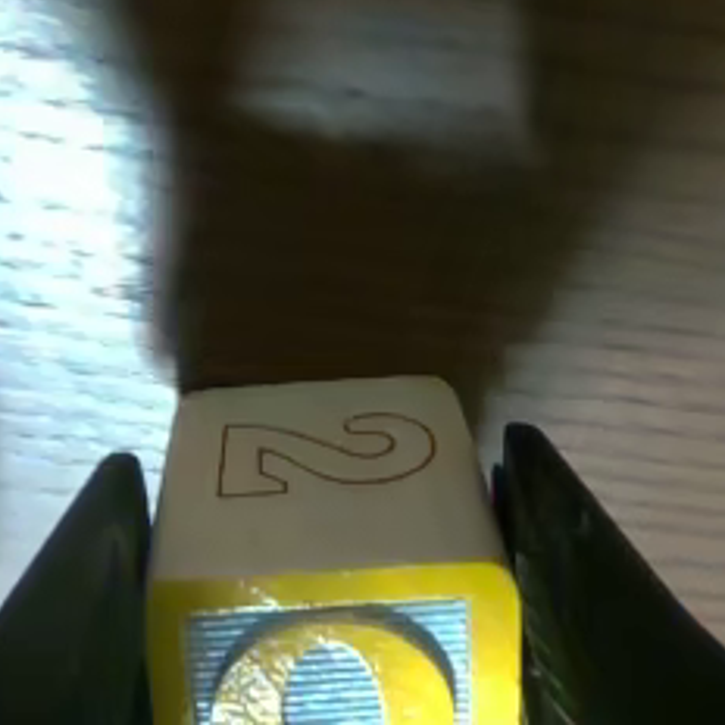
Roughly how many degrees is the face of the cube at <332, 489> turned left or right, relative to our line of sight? 5° left.
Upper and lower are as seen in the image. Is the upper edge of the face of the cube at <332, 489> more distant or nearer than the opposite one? More distant.
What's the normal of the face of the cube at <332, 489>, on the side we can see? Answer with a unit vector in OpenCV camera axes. [-0.04, -0.89, -0.46]
